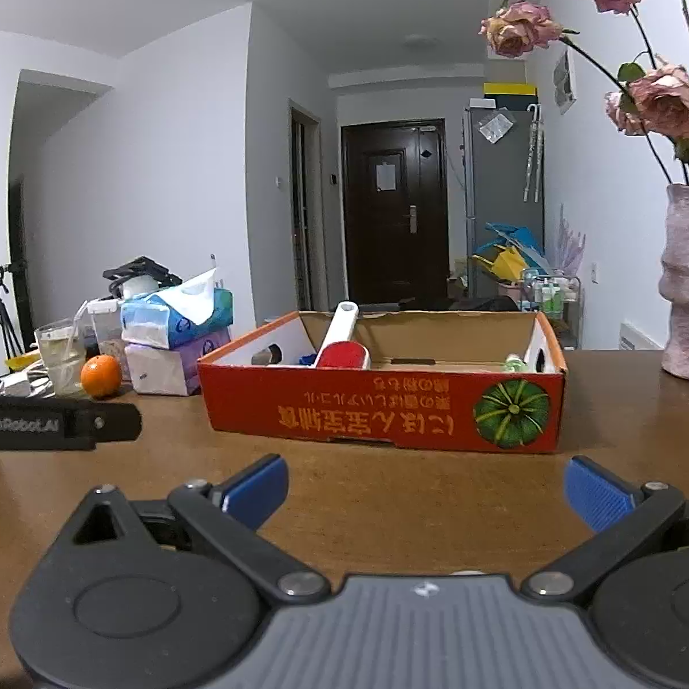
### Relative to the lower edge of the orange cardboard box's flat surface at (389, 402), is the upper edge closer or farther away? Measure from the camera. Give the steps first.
Normal (right, down, forward): x=-0.34, y=0.32, z=-0.88
Result: closer

